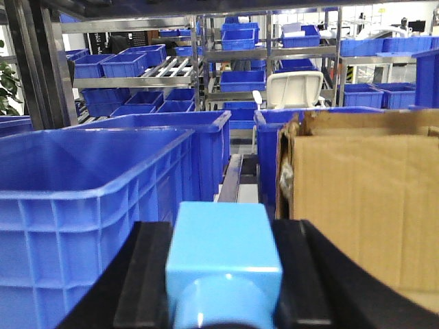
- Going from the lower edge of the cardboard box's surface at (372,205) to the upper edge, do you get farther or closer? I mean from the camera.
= Closer.
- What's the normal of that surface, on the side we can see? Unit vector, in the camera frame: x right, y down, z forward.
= (-0.18, 0.17, -0.97)
